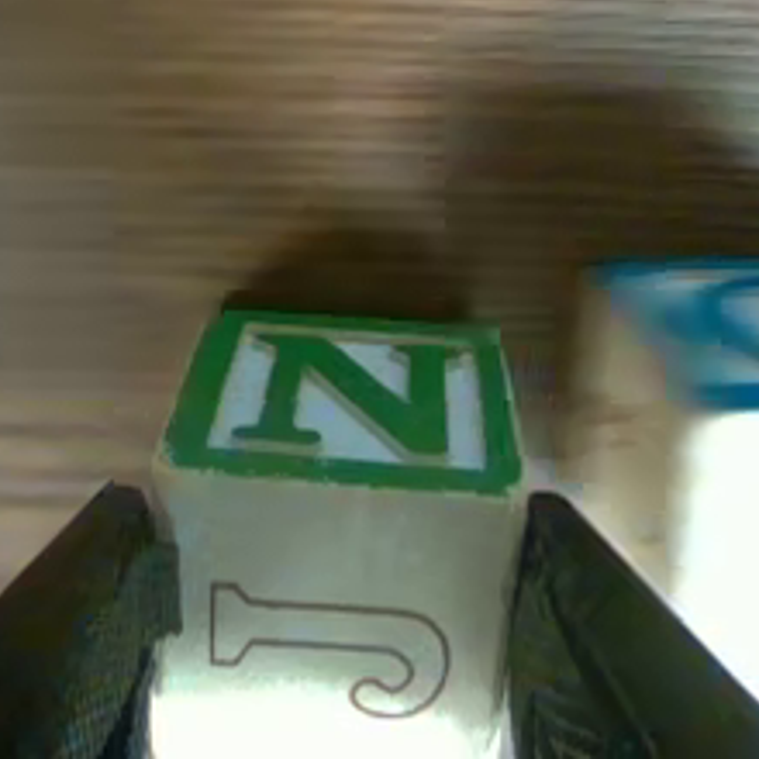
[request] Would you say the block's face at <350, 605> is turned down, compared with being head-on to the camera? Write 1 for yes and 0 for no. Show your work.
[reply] Normal (right, down, forward): x=0.01, y=0.42, z=-0.91
Result: 1
